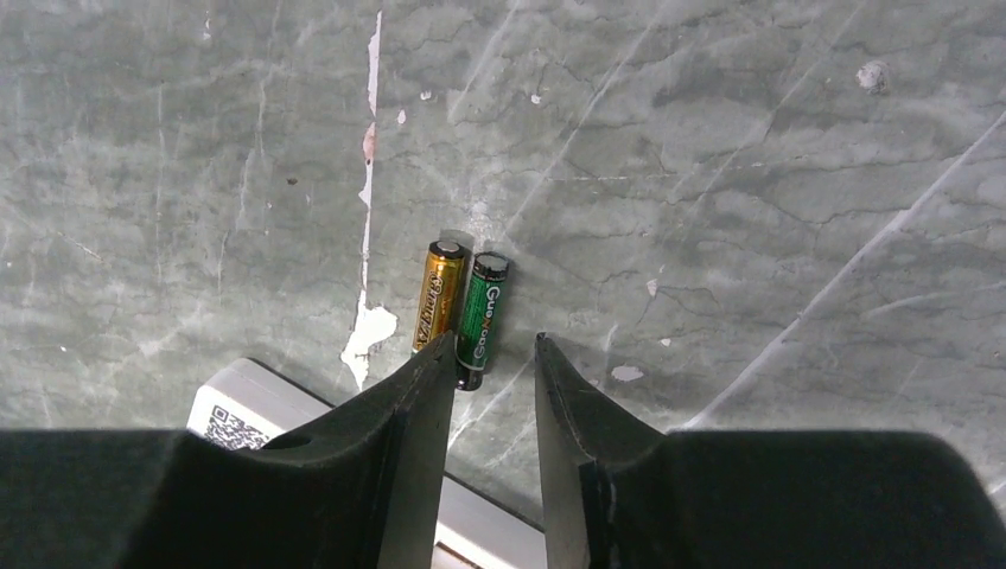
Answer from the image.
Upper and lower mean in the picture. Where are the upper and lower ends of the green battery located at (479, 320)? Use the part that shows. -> (492, 252) and (466, 390)
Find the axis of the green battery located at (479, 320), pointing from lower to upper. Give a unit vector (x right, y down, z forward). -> [0.18, -0.88, -0.44]
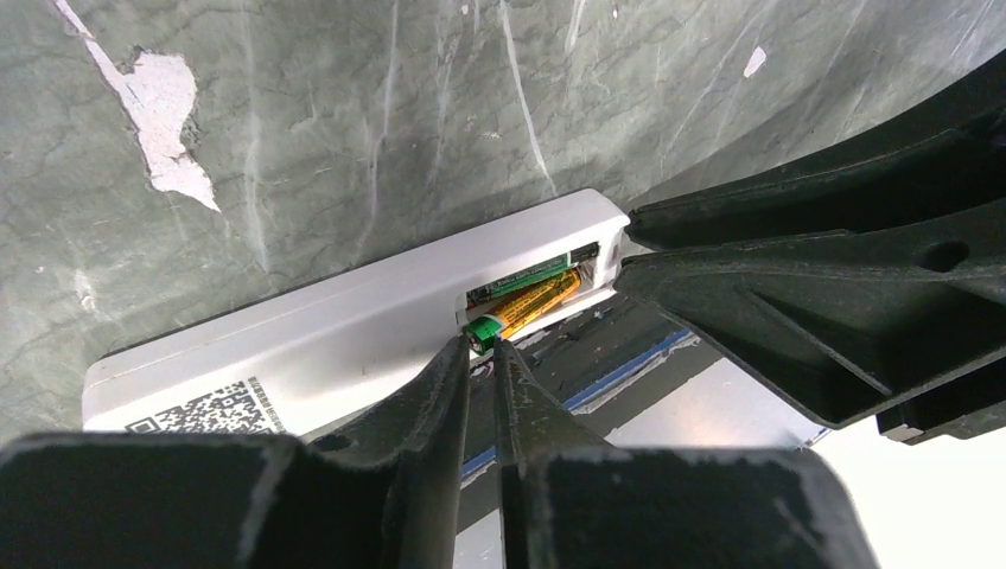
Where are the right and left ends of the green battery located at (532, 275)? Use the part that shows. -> (599, 248) and (466, 301)
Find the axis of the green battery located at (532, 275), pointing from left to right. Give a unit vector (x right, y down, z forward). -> [0.88, -0.36, 0.32]
